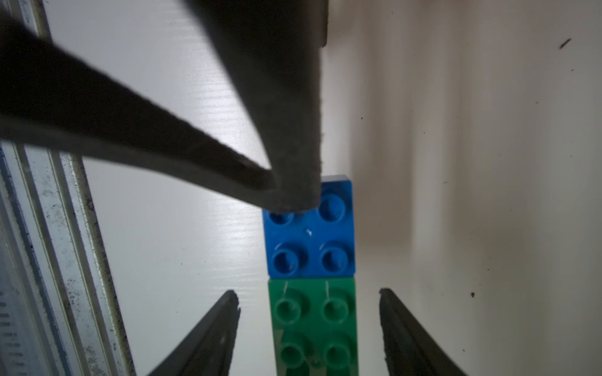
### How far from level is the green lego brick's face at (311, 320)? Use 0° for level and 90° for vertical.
4°

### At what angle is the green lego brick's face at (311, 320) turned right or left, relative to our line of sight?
Left by 6°

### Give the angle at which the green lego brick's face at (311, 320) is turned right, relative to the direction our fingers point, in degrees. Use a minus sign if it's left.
-6

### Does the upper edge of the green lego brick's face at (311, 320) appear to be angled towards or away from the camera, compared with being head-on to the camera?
Towards

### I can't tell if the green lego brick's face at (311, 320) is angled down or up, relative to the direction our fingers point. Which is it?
Up

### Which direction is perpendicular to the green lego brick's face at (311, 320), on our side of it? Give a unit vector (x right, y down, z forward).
(-0.12, 0.15, -0.98)

